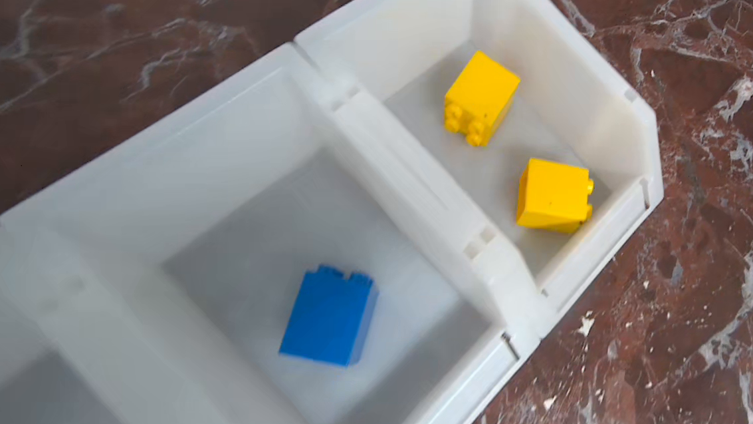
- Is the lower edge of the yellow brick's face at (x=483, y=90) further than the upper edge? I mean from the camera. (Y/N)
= N
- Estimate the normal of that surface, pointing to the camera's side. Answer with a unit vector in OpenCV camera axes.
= [-0.10, -0.27, -0.96]
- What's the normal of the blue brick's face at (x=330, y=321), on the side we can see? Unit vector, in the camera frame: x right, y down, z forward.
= [-0.14, -0.26, -0.95]
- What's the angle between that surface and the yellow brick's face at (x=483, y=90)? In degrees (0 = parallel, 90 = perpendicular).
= 3 deg
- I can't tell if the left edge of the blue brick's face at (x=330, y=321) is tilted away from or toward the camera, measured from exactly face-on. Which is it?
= Away
